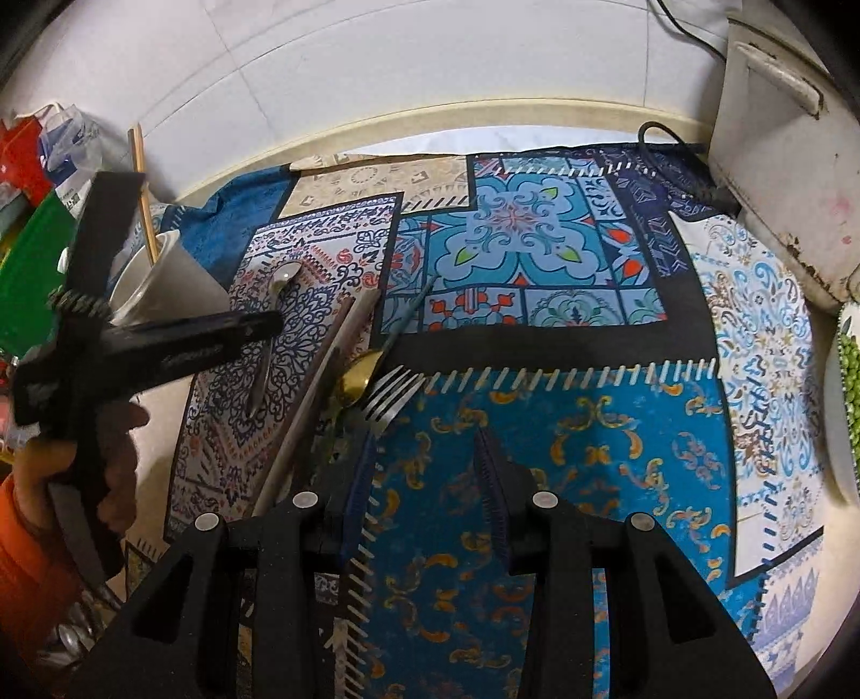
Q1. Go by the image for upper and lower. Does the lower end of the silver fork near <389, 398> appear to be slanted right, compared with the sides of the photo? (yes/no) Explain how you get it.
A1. Ends: lower <365, 429>; upper <413, 367>
Result: no

